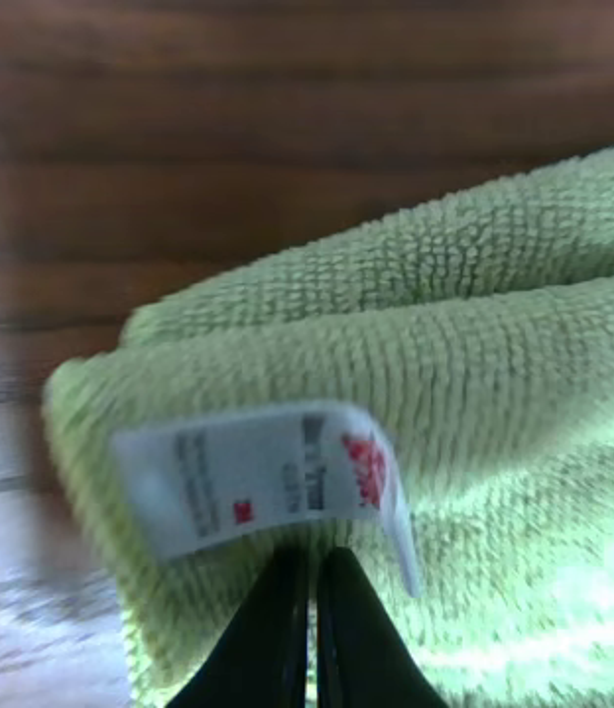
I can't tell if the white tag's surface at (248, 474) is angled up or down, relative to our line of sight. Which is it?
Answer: down
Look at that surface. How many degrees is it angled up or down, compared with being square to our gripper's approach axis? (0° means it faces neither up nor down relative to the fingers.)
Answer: 2 degrees up
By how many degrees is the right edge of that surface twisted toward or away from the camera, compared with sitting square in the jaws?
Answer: 6 degrees away from the camera
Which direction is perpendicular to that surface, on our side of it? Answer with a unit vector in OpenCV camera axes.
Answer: x=0.09, y=0.40, z=-0.91
